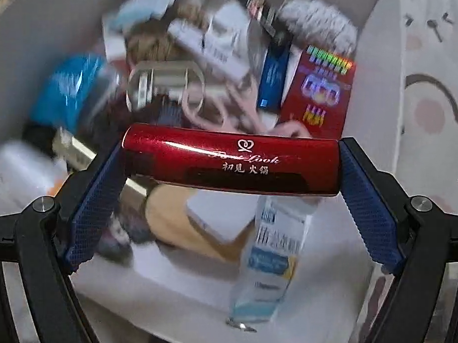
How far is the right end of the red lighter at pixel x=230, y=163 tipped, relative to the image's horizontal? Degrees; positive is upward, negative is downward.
-6
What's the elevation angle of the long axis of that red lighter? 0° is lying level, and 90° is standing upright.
4 degrees.
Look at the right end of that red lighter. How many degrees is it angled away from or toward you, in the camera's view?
1 degree toward.
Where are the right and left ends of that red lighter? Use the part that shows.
x=342, y=171 and x=119, y=146
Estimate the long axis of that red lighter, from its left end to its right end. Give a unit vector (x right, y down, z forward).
(0.99, 0.12, -0.01)
